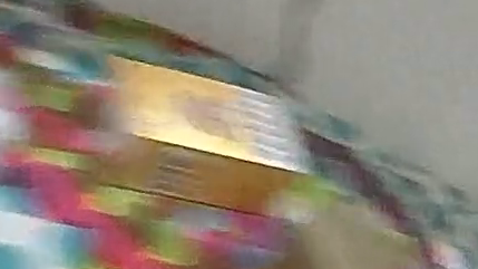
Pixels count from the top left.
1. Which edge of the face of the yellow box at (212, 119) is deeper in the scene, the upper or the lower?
upper
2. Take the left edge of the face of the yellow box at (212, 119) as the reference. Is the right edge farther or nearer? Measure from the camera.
farther
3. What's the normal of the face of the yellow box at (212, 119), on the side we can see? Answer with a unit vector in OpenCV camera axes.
x=0.44, y=-0.71, z=-0.55
